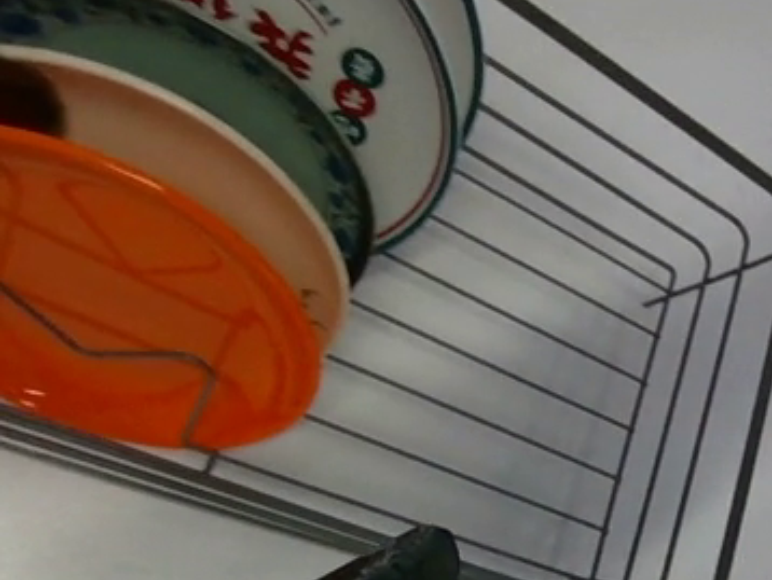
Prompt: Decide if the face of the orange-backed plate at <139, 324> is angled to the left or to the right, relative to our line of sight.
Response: to the left

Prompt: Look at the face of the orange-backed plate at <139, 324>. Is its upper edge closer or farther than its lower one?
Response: closer

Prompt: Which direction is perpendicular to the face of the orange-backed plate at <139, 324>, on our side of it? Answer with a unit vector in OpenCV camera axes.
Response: [-0.07, 0.57, -0.82]

